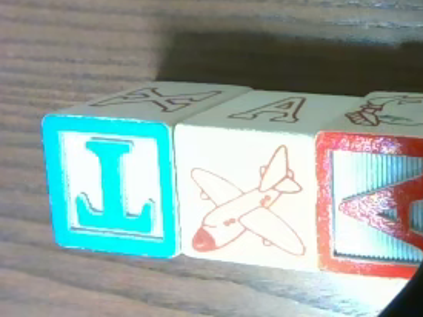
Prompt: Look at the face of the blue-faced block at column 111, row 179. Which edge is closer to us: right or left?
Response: right

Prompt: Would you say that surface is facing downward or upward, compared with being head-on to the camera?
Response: down

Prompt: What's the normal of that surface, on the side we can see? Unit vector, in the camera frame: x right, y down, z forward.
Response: [-0.58, 0.33, -0.75]

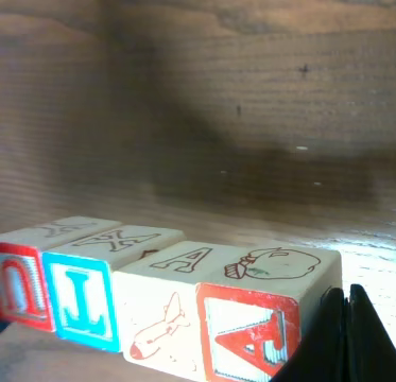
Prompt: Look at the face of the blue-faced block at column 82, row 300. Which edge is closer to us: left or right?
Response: right

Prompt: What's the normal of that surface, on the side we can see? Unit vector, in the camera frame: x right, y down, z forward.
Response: [-0.65, 0.14, -0.75]

